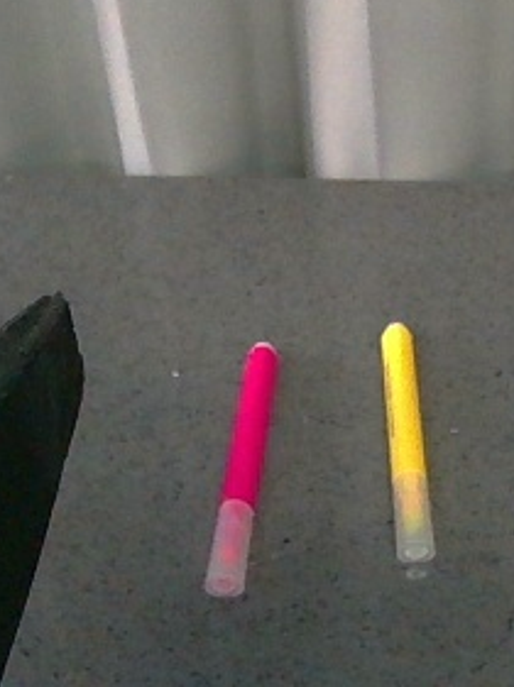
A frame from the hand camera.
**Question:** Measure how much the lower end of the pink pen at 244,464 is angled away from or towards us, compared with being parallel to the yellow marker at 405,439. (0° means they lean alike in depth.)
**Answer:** 2° away.

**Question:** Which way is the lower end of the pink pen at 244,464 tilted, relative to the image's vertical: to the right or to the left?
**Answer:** Left.

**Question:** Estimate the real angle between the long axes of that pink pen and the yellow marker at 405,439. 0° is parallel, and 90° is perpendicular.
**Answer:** 5°.

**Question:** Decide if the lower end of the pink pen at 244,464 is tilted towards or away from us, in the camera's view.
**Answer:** Towards.

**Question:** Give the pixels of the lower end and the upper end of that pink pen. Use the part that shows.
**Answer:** 220,596 and 266,343

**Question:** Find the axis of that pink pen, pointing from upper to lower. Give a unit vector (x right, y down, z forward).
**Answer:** [-0.13, 0.71, -0.69]

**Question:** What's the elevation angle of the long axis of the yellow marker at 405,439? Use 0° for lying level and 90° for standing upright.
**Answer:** 2°.

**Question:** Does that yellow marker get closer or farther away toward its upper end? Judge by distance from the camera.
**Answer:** Farther away.

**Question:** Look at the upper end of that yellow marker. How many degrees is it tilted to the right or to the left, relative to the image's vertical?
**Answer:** 5° left.

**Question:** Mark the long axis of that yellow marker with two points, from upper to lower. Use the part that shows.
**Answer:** 396,323 and 416,563

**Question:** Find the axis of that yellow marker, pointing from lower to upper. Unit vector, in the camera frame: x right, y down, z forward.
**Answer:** [0.05, -0.69, 0.72]

